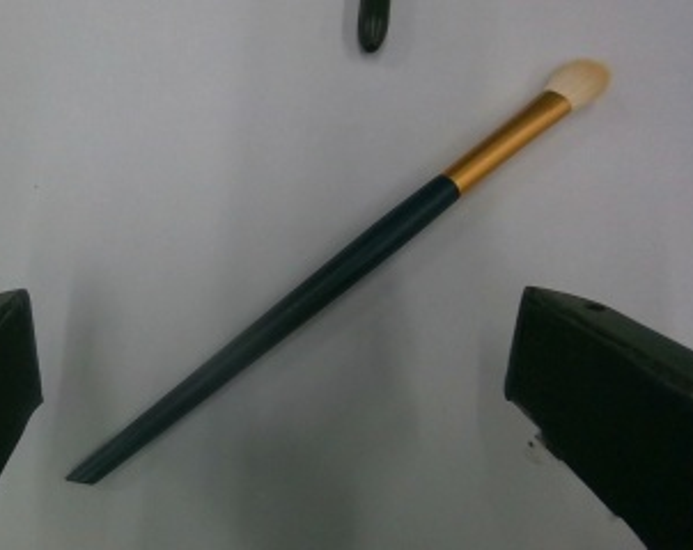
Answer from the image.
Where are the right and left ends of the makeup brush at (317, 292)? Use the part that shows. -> (602, 65) and (72, 485)
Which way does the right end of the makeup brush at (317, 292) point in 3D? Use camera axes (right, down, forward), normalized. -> x=0.75, y=-0.61, z=0.26
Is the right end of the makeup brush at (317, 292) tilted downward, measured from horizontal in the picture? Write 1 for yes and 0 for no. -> 0
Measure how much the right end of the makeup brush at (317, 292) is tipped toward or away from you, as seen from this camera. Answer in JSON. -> {"direction": "away", "degrees": 16}
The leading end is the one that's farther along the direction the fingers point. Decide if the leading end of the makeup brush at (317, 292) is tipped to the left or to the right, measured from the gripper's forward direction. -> Right.
